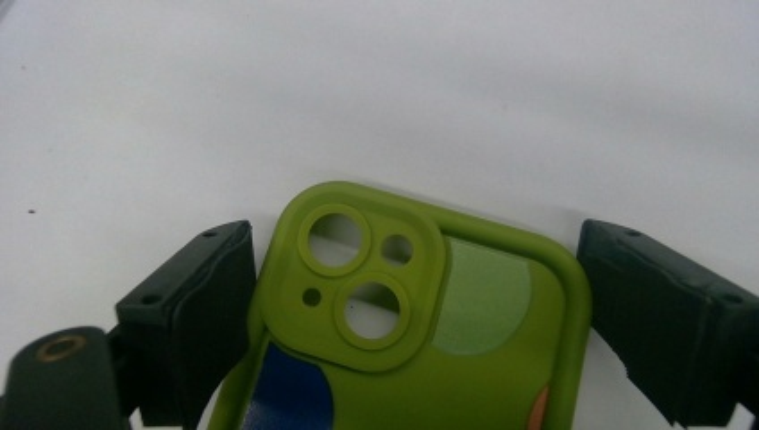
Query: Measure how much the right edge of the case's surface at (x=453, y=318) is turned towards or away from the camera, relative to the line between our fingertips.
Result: Towards the camera by 2 deg
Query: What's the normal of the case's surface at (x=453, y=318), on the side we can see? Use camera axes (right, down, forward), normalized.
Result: x=-0.02, y=-0.15, z=-0.99
